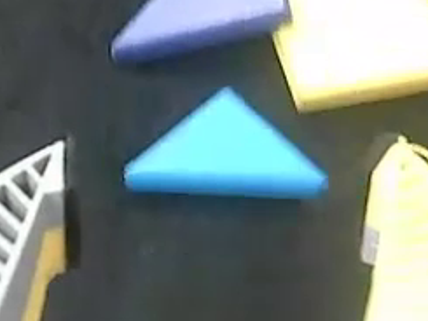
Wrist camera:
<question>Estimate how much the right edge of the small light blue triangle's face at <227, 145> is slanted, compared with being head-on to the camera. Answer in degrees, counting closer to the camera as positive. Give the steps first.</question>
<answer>Normal (right, down, forward): (0.02, -0.38, -0.93)
Result: -2</answer>
